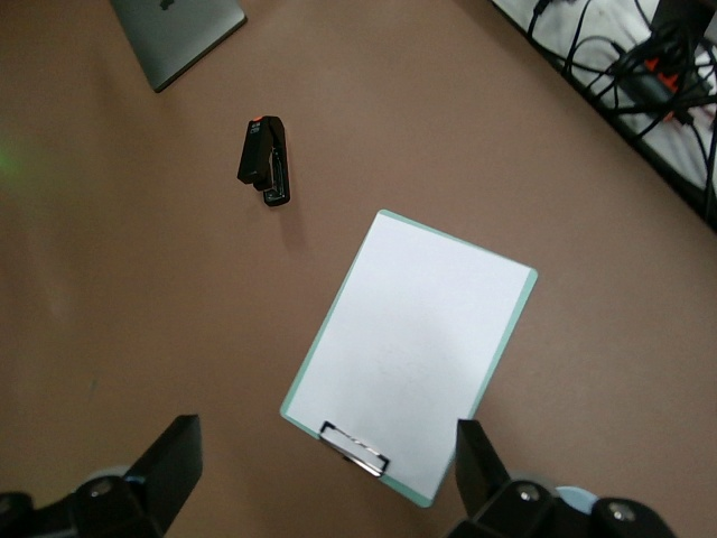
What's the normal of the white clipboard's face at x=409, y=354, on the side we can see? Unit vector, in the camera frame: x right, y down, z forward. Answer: x=-0.30, y=-0.22, z=-0.93
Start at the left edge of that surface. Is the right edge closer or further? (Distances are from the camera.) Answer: Closer.
